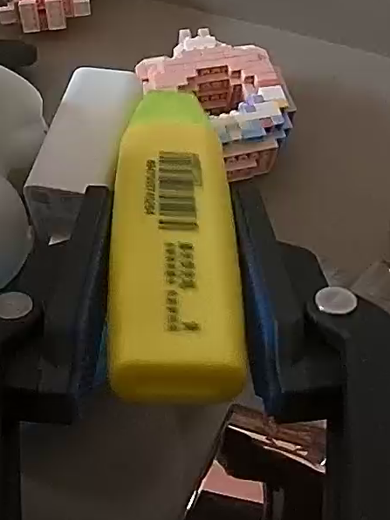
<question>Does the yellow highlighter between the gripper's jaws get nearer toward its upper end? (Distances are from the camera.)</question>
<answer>nope</answer>
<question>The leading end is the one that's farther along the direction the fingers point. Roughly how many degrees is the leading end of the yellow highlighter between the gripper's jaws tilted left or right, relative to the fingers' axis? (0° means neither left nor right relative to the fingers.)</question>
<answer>left by 2 degrees</answer>
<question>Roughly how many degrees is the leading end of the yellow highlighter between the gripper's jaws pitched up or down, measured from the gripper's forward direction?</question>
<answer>up by 20 degrees</answer>
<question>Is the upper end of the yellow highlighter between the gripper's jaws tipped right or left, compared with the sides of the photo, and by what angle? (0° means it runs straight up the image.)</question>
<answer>left by 3 degrees</answer>
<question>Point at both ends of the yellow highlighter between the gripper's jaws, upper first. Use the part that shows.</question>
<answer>(x=165, y=90) and (x=184, y=404)</answer>
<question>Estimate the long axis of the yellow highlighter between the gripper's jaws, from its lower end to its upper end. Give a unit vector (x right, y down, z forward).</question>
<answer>(-0.07, -0.82, 0.57)</answer>
